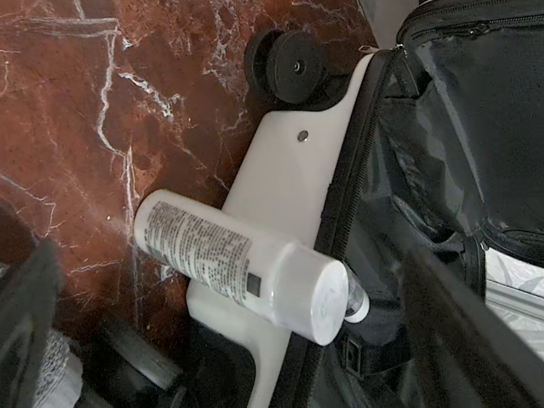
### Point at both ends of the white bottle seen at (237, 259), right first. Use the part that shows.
(346, 316) and (138, 208)

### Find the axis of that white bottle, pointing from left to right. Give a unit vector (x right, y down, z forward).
[0.79, 0.24, -0.57]

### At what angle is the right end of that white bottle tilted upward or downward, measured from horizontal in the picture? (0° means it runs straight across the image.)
Down by 28°

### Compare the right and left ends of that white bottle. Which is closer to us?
Right

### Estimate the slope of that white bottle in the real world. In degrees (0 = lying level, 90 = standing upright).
87°

